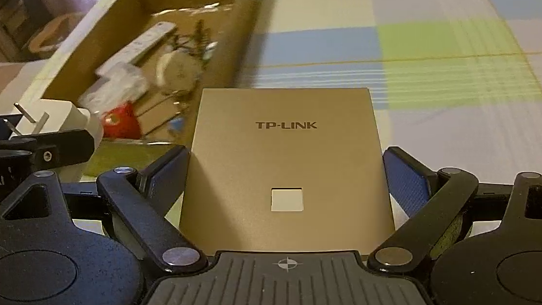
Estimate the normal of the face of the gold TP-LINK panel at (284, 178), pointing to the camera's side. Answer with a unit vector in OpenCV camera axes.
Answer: (-0.02, -0.52, -0.85)
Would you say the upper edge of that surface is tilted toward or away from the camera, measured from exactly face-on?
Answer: Away from the camera
